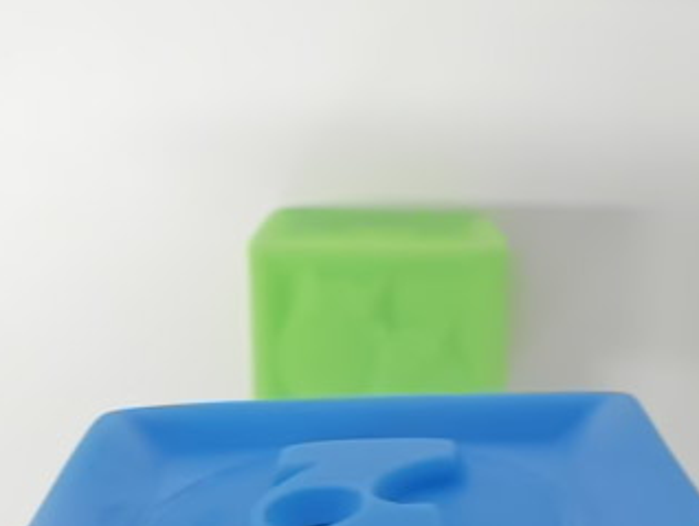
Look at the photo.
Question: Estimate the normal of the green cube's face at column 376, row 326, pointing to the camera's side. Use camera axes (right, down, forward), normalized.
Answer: (-0.03, 0.14, -0.99)

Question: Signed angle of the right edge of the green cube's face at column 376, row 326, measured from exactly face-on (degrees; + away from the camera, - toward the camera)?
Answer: 0

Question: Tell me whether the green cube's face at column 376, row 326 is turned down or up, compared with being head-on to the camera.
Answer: down

